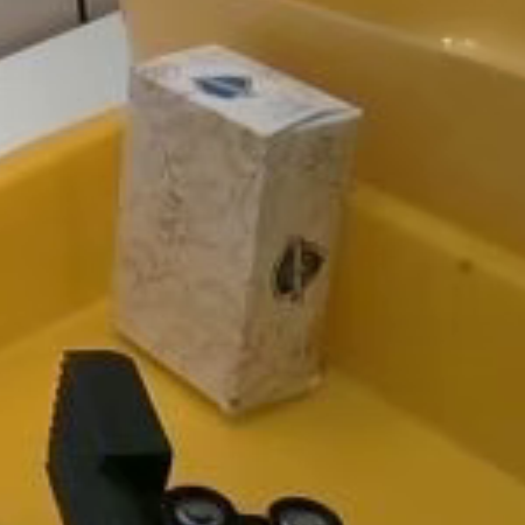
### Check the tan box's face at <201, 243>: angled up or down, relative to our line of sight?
down

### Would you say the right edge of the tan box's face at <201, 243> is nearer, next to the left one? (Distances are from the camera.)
yes

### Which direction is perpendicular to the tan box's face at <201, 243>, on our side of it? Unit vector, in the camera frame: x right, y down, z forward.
(-0.72, 0.29, -0.63)

